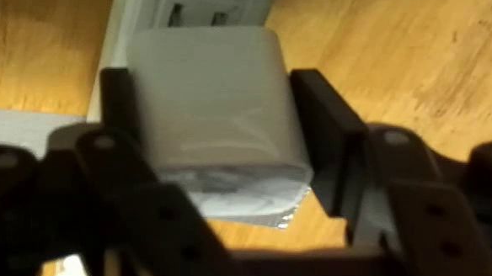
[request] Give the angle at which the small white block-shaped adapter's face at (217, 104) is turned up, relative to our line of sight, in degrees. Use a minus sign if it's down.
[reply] 36
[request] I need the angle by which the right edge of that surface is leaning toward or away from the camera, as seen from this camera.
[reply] Away by 6 degrees
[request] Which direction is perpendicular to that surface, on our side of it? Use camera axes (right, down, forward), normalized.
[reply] [0.12, -0.54, -0.83]
